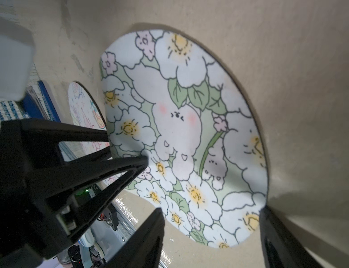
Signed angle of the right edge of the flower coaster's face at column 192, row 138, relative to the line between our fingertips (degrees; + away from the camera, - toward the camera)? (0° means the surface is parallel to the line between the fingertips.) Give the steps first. Normal (right, down, forward): x=-0.71, y=0.35, z=-0.61
Line between the fingertips: x=0.97, y=0.01, z=-0.24
Result: -33
